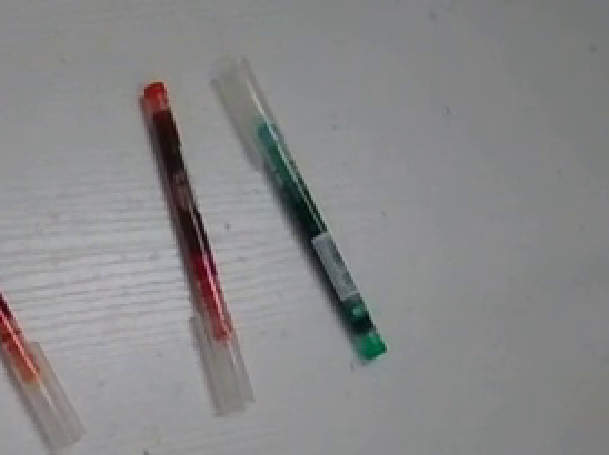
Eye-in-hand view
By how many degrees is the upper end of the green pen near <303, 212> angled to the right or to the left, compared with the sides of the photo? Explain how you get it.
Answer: Ends: upper <223, 61>; lower <378, 356>
Result: 28 degrees left
